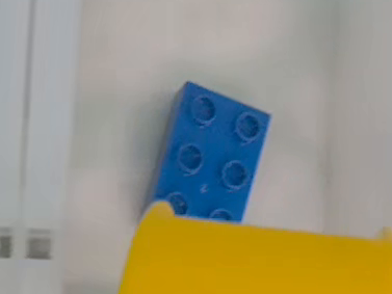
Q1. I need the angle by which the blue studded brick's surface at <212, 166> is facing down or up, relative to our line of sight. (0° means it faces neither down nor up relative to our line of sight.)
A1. 10° up

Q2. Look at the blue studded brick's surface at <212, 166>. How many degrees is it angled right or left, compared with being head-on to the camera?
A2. 15° right

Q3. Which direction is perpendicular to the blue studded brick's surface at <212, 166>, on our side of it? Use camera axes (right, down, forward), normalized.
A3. [0.24, -0.19, -0.95]

